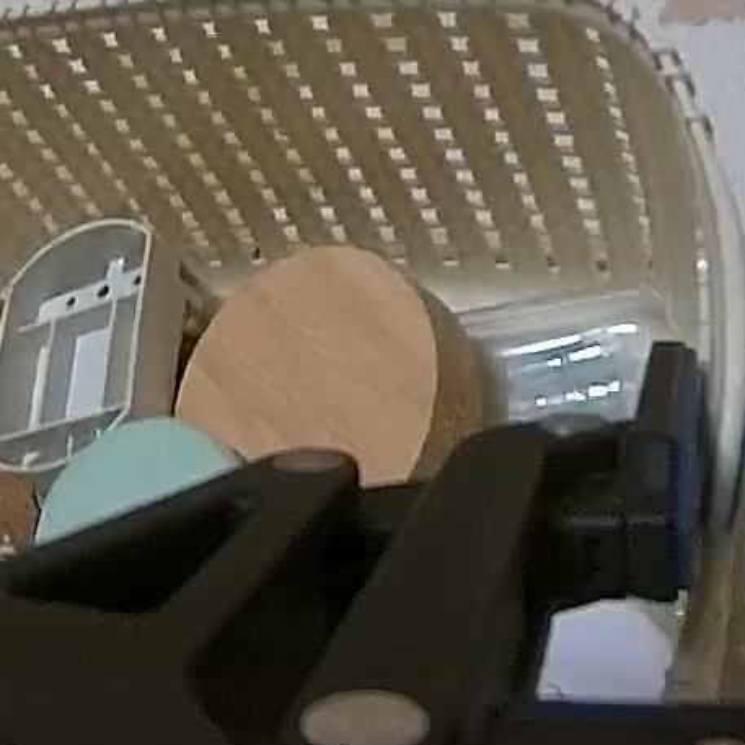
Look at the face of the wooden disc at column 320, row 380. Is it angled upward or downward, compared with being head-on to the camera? Up.
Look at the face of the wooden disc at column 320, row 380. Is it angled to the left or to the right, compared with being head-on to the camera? Left.
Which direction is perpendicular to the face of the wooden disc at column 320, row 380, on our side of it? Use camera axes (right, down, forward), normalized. [-0.58, -0.28, -0.76]
